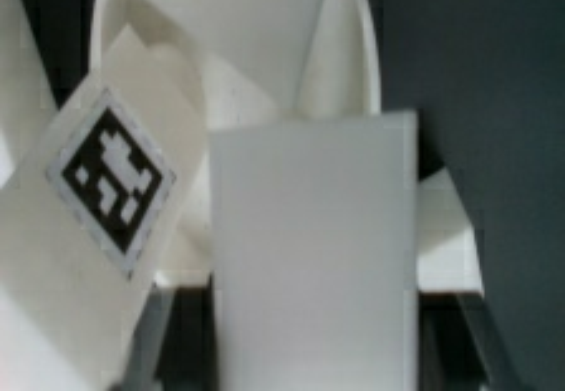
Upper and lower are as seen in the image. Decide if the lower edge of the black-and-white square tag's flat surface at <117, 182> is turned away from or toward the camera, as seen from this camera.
Toward
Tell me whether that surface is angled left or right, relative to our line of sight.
Right
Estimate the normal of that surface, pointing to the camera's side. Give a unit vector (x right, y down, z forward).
x=0.54, y=-0.53, z=-0.65
